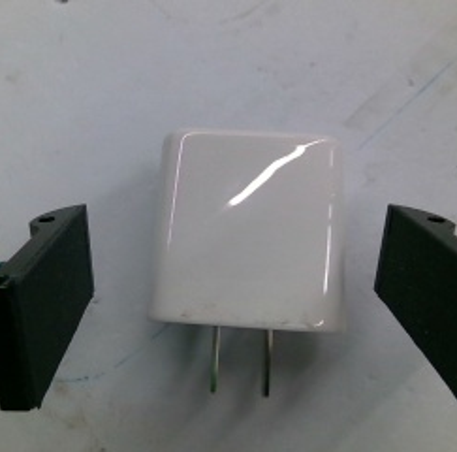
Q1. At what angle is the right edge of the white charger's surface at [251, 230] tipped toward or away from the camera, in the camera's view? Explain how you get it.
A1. Normal (right, down, forward): (0.04, -0.25, -0.97)
Result: 5 deg away from the camera

